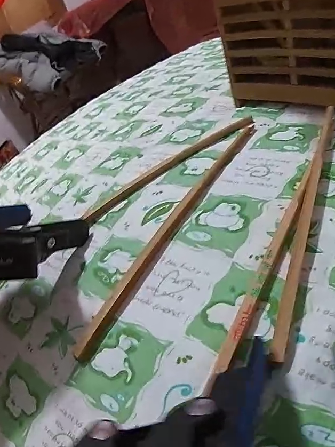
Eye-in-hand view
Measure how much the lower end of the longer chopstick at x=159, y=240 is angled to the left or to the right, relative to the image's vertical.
Left by 36°
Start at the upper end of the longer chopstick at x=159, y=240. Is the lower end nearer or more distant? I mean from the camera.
Nearer
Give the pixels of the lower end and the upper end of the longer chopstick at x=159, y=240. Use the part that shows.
x=80, y=362 and x=253, y=128
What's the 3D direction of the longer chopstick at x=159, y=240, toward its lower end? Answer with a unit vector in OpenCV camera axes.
[-0.55, 0.69, -0.48]
